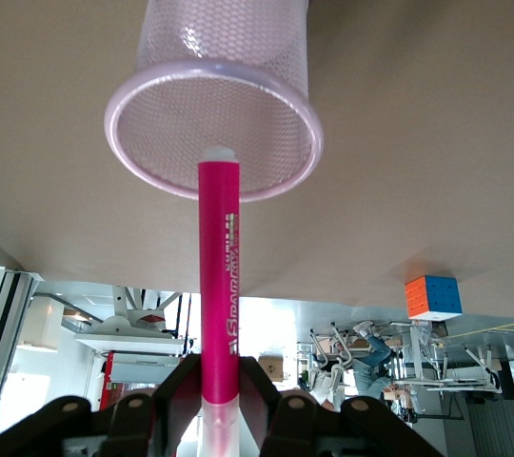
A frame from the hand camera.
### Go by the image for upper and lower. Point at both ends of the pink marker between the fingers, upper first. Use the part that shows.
(218, 147) and (221, 456)

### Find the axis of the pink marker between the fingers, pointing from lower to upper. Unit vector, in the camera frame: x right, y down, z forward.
x=0.00, y=-1.00, z=-0.10

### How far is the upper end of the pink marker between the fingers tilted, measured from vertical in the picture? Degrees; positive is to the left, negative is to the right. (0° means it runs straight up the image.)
1

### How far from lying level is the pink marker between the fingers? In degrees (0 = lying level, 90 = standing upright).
60 degrees

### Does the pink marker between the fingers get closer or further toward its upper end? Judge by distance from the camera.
closer

